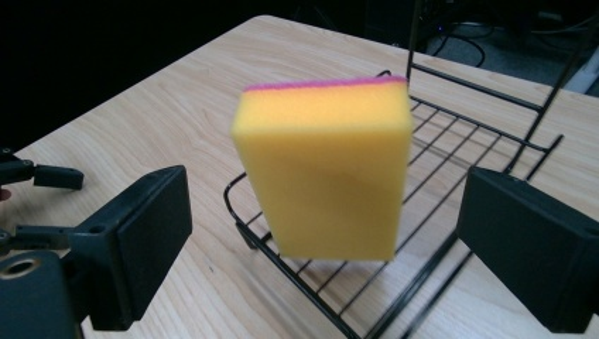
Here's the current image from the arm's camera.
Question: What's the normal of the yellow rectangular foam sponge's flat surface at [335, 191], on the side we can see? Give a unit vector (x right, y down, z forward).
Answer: x=-0.13, y=0.74, z=-0.66

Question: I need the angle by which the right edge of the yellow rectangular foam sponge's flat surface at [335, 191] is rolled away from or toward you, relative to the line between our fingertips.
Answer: toward by 7°

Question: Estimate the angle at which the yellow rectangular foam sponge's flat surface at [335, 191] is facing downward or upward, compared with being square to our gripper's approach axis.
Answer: down by 30°

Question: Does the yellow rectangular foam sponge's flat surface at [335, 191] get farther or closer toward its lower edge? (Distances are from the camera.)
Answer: farther

